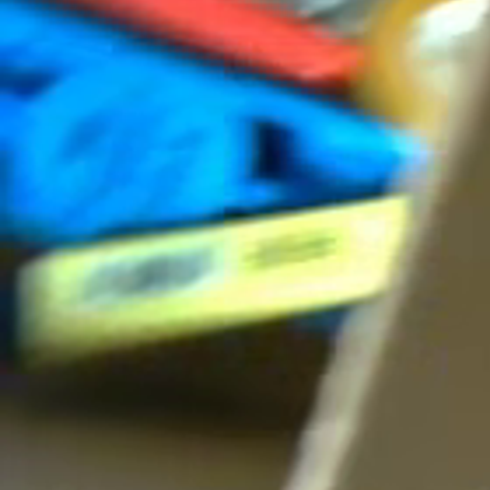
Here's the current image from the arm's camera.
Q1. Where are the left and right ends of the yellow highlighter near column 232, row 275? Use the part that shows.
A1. column 9, row 323 and column 413, row 236

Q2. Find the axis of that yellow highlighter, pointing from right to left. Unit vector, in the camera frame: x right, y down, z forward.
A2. (-0.91, 0.20, 0.37)

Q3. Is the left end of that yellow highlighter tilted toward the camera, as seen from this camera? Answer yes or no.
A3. No

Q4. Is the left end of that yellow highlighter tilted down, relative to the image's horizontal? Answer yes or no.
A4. Yes

